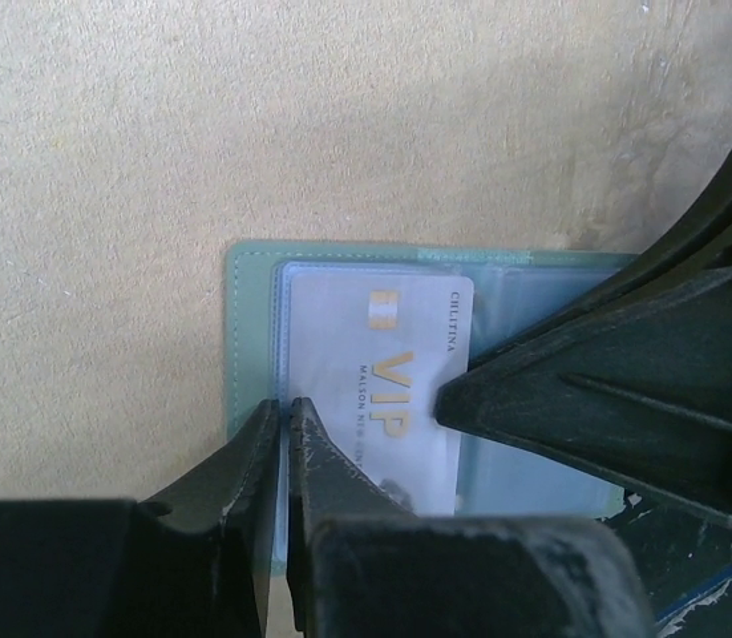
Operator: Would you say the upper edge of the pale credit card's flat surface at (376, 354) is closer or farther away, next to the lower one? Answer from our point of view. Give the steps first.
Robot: Normal (right, down, forward): (0.30, 0.14, -0.95)
Result: closer
